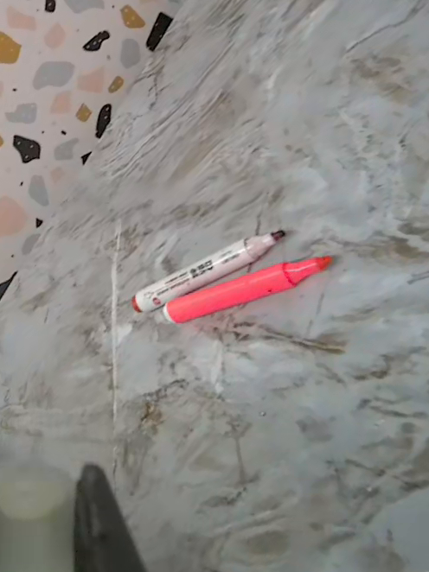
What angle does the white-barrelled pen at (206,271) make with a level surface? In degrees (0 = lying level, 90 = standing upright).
1 deg.
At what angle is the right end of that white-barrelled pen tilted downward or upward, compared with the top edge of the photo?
Up by 26 deg.
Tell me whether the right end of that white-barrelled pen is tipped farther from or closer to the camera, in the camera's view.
Closer.
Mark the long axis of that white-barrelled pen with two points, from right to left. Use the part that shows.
(283,233) and (133,306)
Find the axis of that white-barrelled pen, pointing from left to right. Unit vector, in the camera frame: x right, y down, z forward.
(0.79, -0.37, -0.49)
